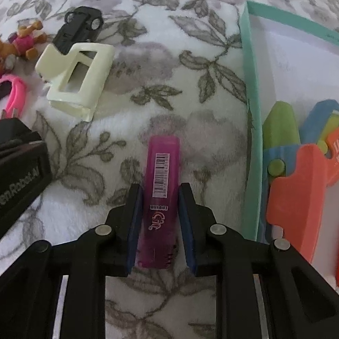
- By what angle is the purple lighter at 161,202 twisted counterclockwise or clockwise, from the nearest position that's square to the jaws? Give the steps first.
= Ends: upper 165,135; lower 156,268
Axis, lower to upper (right, down, forward): x=0.05, y=-0.98, z=0.18
Fingers: x=-0.05, y=-0.41, z=0.91
Result: 4° clockwise
